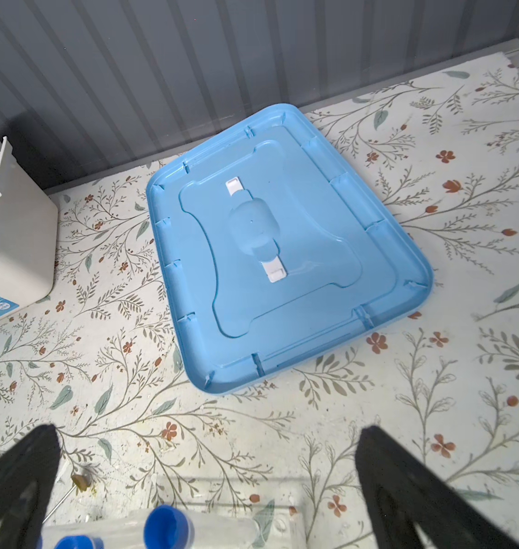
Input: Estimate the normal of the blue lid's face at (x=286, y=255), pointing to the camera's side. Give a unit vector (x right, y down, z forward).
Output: x=-0.22, y=-0.47, z=-0.85
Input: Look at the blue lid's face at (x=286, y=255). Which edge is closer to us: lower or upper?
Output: lower
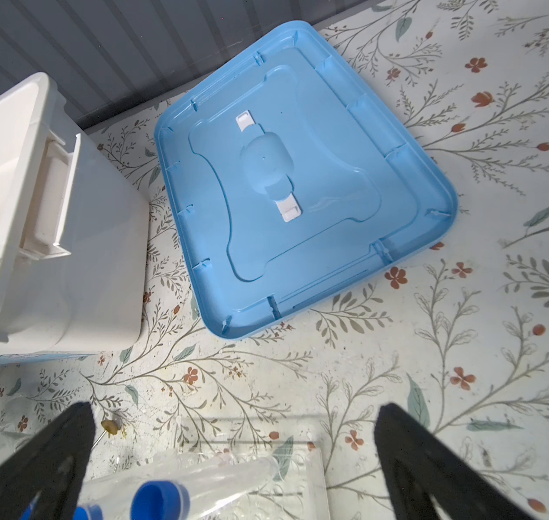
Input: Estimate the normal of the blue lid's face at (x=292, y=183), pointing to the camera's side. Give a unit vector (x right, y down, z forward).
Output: x=-0.29, y=-0.33, z=-0.90
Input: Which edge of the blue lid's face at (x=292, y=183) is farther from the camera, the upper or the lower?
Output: upper
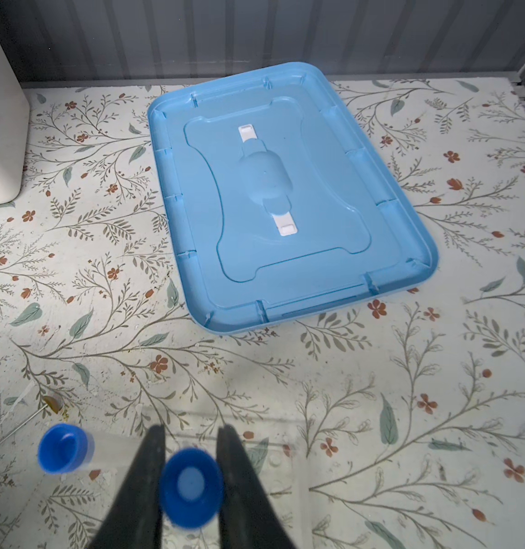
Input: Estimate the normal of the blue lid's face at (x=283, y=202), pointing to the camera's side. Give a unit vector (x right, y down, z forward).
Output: x=0.10, y=-0.44, z=-0.89
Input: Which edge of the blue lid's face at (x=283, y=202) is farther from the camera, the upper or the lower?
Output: upper
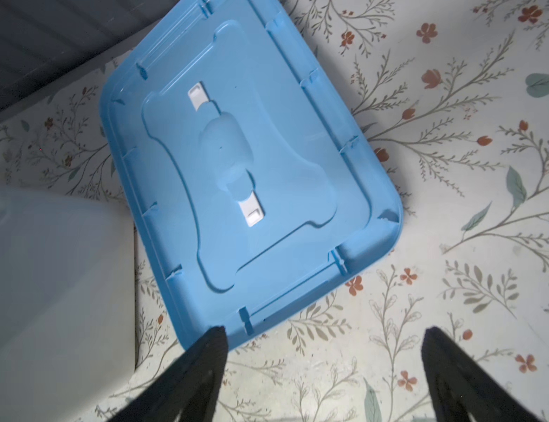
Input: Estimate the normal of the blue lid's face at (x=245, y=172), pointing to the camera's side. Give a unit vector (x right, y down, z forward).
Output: x=-0.47, y=-0.07, z=-0.88
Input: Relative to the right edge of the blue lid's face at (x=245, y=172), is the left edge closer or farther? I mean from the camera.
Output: farther
